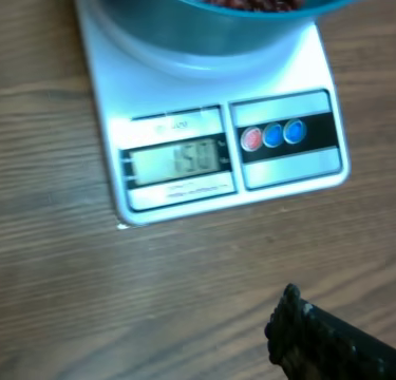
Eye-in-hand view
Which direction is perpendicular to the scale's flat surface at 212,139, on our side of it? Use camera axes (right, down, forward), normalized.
x=0.32, y=-0.07, z=-0.95
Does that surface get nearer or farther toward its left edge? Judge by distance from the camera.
nearer
